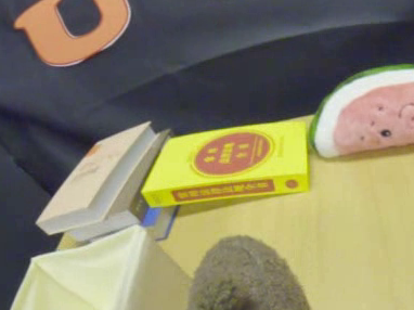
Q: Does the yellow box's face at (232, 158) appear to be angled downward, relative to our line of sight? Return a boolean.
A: False
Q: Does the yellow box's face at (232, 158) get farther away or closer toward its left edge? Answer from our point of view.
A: Farther away.
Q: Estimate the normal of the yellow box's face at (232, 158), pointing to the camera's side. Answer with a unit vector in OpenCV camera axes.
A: (-0.31, -0.80, -0.52)
